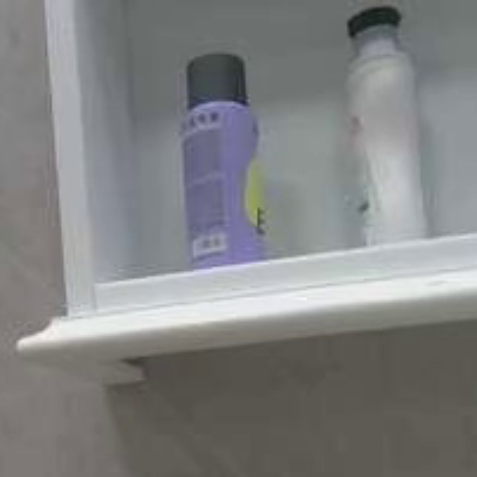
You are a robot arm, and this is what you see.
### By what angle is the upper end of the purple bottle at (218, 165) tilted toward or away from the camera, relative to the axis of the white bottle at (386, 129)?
1° away

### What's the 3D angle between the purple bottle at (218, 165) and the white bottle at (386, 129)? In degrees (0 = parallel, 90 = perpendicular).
4°

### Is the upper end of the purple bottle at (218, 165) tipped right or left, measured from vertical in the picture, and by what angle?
2° left

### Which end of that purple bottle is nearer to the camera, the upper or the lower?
Lower

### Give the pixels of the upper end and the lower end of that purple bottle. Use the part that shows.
(214, 54) and (222, 267)

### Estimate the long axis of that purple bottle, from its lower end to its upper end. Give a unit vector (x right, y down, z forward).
x=-0.04, y=-0.95, z=0.32

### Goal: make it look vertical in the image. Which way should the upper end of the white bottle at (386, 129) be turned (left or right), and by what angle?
Turn it 6° right

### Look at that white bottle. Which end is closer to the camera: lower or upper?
Lower

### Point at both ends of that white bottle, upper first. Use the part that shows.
(374, 7) and (398, 240)

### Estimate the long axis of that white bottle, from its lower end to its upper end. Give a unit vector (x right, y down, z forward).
x=-0.11, y=-0.95, z=0.31

